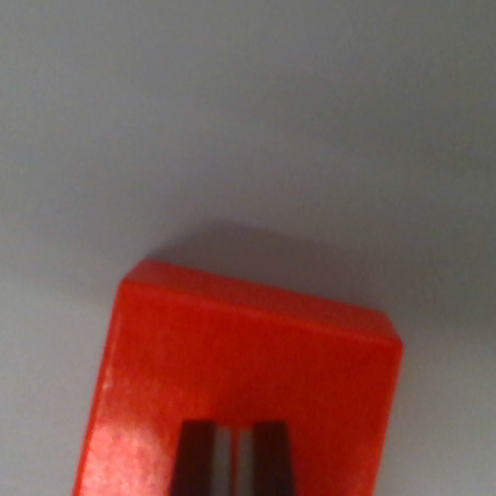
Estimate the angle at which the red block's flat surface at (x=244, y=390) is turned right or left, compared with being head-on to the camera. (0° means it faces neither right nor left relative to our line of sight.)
2 degrees left
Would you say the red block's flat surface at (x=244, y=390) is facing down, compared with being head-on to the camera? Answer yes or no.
yes
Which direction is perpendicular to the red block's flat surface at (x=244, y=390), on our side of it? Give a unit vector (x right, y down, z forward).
[-0.03, 0.14, -0.99]
